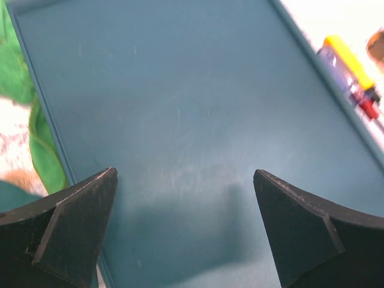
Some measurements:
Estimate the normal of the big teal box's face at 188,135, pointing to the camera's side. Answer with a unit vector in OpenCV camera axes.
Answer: (0.08, -0.26, -0.96)
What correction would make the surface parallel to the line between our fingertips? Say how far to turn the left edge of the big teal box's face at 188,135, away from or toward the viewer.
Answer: Turn it 4 degrees away from the viewer
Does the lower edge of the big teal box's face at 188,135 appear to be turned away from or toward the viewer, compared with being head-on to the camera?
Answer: Toward
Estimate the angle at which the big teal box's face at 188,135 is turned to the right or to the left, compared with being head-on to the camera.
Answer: 4 degrees right
